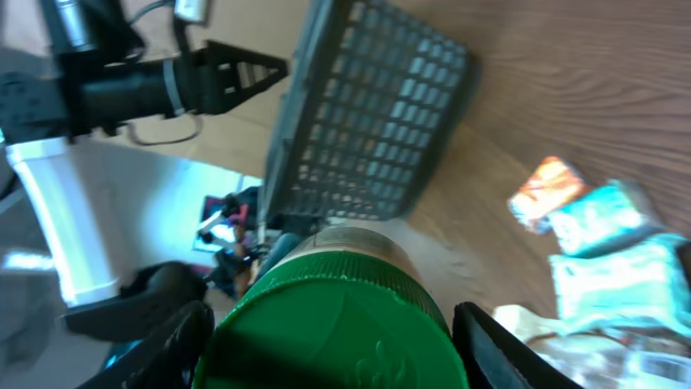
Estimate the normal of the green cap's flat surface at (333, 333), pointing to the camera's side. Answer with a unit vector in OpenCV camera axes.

x=-0.05, y=0.15, z=-0.99

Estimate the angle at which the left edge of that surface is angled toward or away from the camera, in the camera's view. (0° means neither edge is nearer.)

5 degrees away from the camera

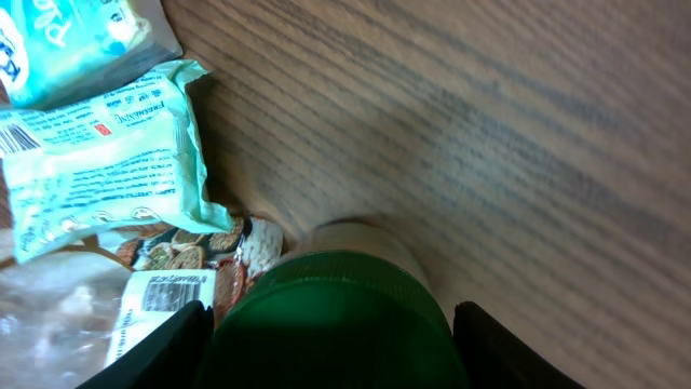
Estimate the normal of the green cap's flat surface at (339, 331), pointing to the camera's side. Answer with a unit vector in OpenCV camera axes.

x=-0.01, y=0.01, z=-1.00

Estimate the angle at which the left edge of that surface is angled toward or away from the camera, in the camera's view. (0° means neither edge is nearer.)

2 degrees away from the camera

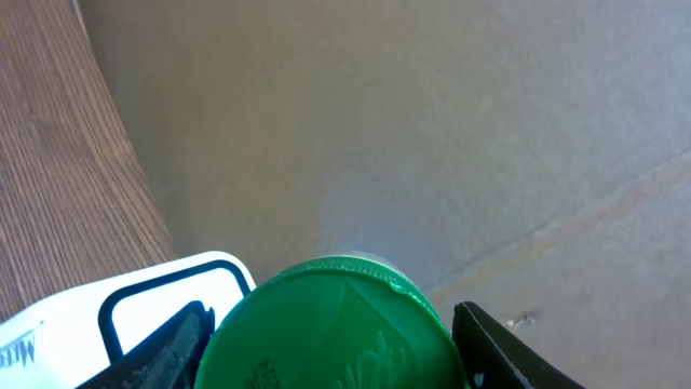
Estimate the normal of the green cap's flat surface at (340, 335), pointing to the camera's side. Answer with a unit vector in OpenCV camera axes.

x=0.01, y=-0.14, z=-0.99

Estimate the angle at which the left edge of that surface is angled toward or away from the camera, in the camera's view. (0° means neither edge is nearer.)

0 degrees

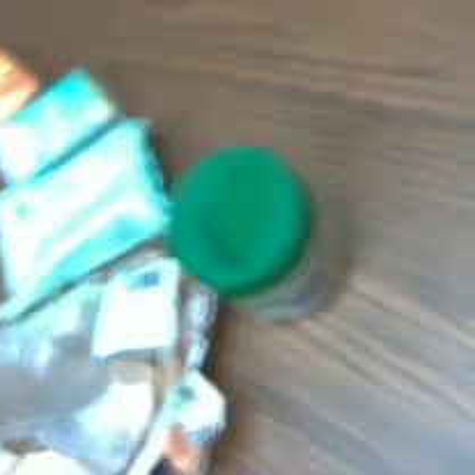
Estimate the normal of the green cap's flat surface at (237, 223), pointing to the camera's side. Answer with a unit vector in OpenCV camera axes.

x=-0.36, y=-0.22, z=-0.90

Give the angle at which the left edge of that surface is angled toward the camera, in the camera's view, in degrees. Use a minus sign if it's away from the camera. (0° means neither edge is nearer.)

-22

